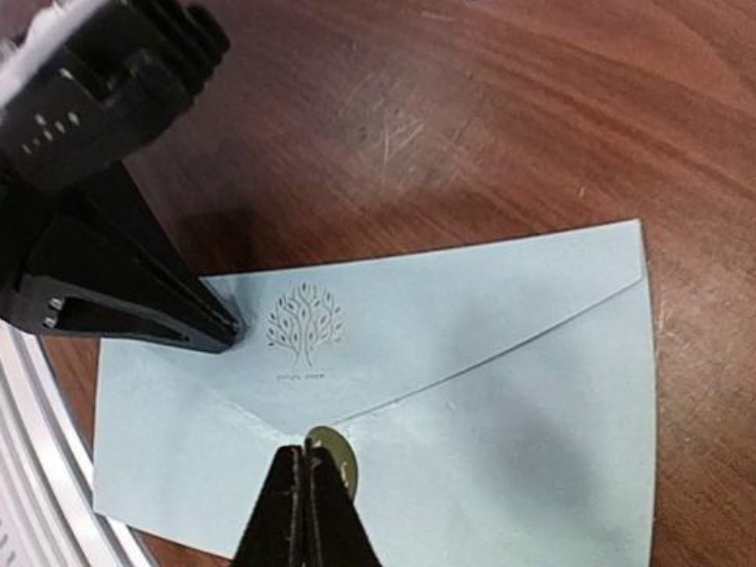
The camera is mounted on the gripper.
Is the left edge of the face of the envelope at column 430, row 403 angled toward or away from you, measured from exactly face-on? away
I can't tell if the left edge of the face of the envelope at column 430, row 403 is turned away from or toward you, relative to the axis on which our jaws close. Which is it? away
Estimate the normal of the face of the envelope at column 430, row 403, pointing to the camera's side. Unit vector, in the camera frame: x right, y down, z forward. x=-0.38, y=-0.14, z=-0.91
